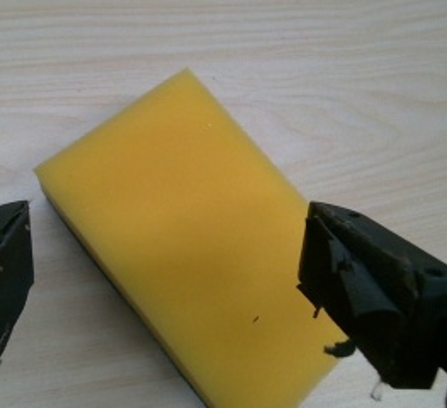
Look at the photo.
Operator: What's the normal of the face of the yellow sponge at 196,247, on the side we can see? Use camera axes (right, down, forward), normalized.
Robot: x=0.30, y=-0.27, z=-0.91
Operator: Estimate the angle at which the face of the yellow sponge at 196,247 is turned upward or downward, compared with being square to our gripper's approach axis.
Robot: Up by 33 degrees.
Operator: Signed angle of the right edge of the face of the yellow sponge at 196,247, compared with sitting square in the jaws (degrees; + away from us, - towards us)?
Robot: 5
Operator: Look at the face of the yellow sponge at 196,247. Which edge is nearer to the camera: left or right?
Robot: Left.
